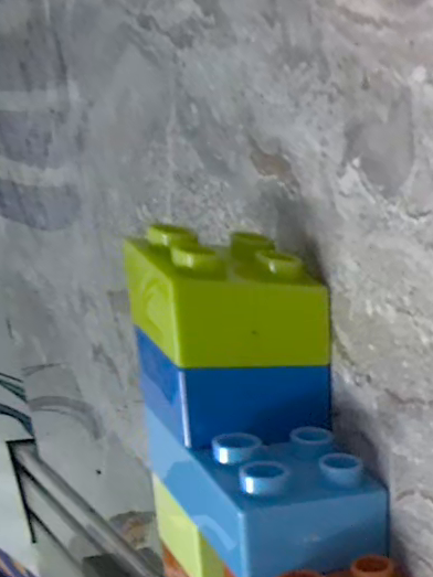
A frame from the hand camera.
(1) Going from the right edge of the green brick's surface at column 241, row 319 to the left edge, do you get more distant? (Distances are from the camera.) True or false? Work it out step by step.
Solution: Normal (right, down, forward): x=0.26, y=0.25, z=-0.93
Result: false
